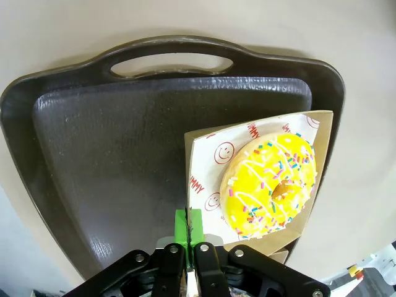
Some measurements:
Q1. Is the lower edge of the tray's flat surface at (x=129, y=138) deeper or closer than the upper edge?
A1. Deeper

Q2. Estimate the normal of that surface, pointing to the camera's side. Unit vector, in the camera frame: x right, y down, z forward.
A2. x=0.17, y=0.49, z=-0.85

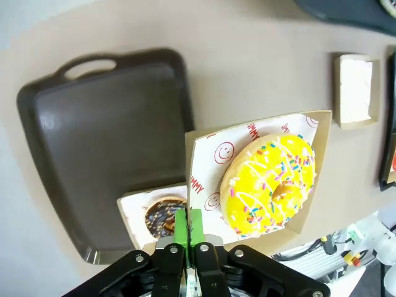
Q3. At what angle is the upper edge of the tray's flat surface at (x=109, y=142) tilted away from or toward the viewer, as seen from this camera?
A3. 19 degrees toward

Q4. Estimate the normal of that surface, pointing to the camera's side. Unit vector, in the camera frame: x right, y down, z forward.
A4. x=0.16, y=0.35, z=-0.92

